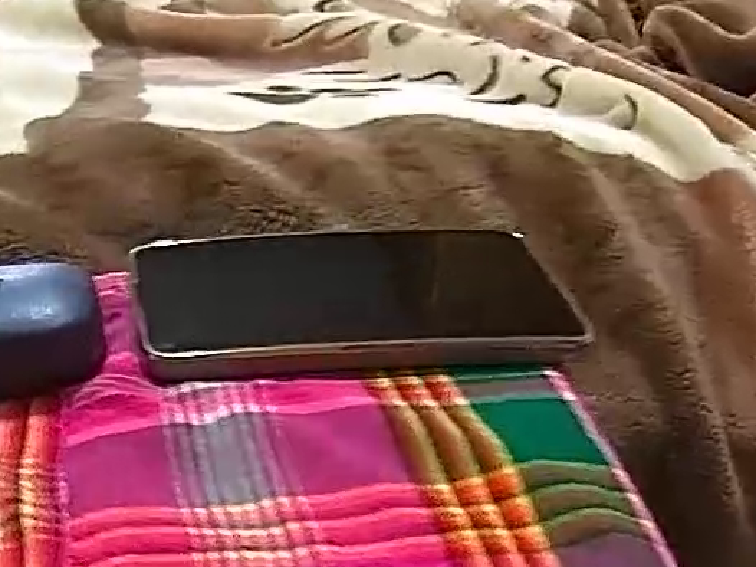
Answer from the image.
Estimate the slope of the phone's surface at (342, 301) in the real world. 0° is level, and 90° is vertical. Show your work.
Normal (right, down, forward): [0.09, -0.85, -0.53]
Up: [0.05, -0.88, -0.47]
Result: 5 deg
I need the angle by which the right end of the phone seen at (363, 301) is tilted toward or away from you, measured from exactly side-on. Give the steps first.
Ends: right (587, 297); left (136, 319)
Axis, left to right (right, down, forward): [0.95, -0.08, 0.30]
Result: 17 deg away
